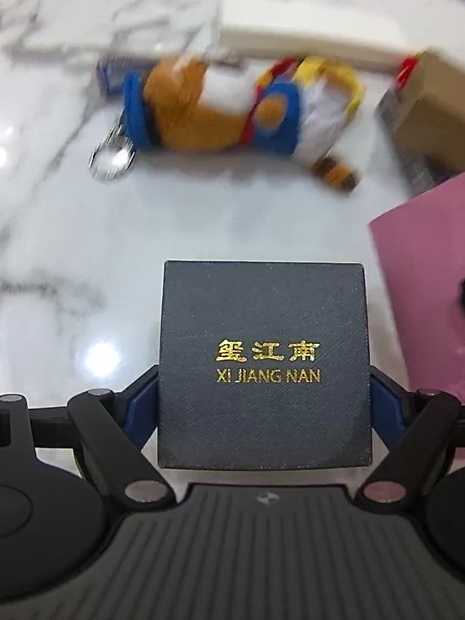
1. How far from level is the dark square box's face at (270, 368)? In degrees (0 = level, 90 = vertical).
7°
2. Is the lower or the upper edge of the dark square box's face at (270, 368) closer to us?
The lower edge
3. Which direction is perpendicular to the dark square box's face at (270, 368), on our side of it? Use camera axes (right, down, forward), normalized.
(-0.03, -0.31, -0.95)
